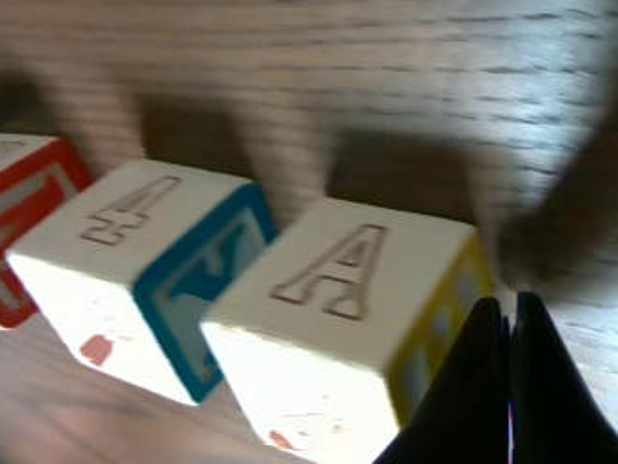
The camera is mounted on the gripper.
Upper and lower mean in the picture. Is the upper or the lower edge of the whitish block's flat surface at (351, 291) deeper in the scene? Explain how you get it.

Normal (right, down, forward): (-0.28, -0.73, -0.63)
Result: the upper edge

